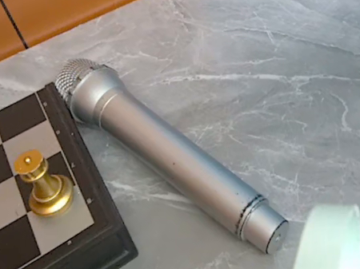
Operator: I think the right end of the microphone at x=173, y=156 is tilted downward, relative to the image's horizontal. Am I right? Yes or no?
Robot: Yes
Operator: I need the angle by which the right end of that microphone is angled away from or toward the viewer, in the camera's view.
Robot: Toward by 34°
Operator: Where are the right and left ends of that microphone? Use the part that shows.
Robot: x=281, y=242 and x=61, y=68
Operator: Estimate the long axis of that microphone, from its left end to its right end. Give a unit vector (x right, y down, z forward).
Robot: x=0.68, y=0.50, z=-0.53
